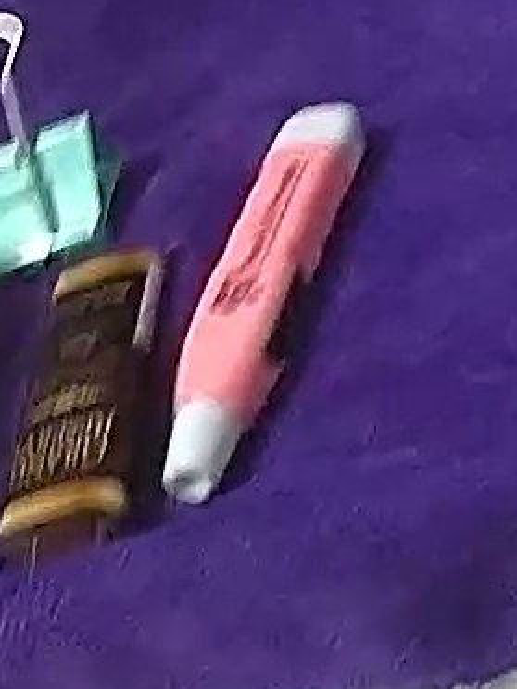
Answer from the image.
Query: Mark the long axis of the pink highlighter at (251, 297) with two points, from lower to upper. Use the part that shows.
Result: (176, 500) and (341, 101)
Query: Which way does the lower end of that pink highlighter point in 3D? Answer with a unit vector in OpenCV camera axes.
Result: x=-0.26, y=0.73, z=-0.64
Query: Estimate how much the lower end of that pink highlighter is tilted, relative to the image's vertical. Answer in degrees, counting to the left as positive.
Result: 23
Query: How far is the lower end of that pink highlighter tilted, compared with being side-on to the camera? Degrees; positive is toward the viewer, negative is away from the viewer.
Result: 43
